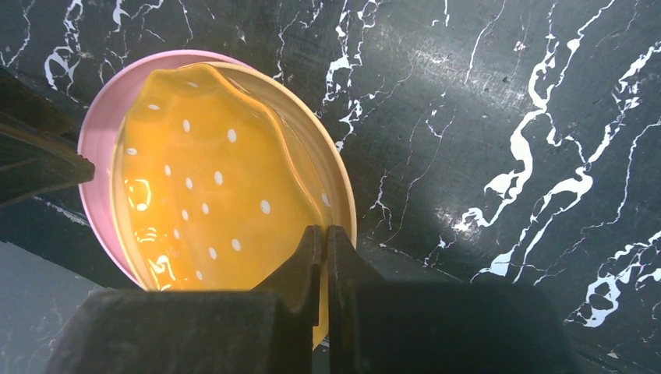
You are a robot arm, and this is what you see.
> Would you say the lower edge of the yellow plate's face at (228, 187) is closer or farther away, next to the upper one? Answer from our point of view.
farther away
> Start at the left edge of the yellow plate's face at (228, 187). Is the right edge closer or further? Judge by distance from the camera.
closer
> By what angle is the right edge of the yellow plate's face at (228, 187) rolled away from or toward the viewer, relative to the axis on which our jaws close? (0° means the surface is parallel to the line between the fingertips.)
34 deg toward the viewer
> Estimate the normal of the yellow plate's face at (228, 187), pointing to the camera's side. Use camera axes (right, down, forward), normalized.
(-0.56, 0.22, -0.80)
